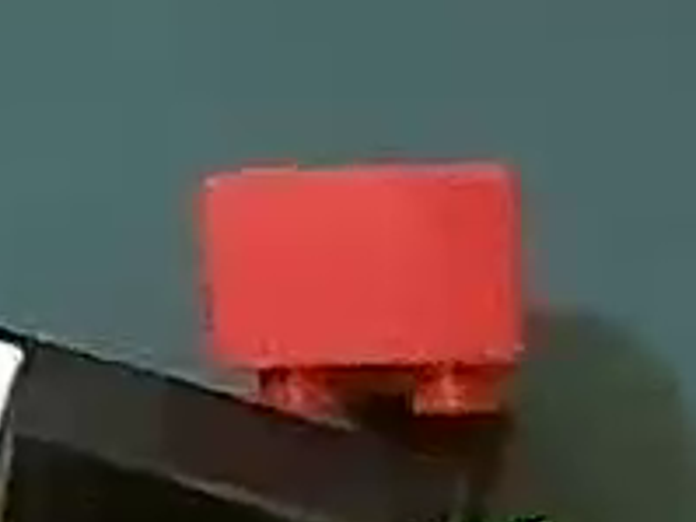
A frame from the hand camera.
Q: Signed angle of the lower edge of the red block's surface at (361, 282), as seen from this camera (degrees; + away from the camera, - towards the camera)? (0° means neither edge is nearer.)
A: -1
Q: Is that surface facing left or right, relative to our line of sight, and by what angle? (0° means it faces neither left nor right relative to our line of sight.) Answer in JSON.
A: {"direction": "left", "degrees": 8}
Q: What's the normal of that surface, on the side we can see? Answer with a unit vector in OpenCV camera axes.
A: [-0.14, -0.02, -0.99]
